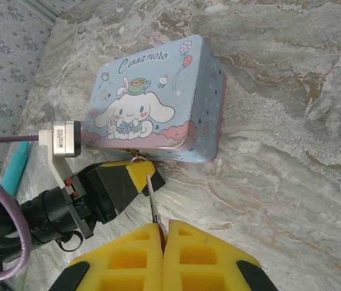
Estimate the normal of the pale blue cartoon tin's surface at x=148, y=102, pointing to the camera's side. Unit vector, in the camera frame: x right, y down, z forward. [-0.55, -0.28, -0.79]
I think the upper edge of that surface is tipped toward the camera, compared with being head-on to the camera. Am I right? No
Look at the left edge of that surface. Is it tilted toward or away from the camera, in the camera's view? Away from the camera
